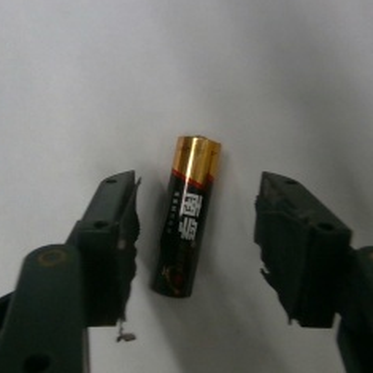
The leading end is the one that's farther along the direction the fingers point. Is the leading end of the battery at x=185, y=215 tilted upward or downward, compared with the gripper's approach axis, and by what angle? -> 72° upward
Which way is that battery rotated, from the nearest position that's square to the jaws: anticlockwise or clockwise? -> clockwise
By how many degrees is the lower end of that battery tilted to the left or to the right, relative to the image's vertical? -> 10° to the left
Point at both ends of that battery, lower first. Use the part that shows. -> x=171, y=296 and x=198, y=136
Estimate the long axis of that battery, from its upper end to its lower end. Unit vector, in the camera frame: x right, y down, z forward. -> (-0.17, 0.99, 0.00)
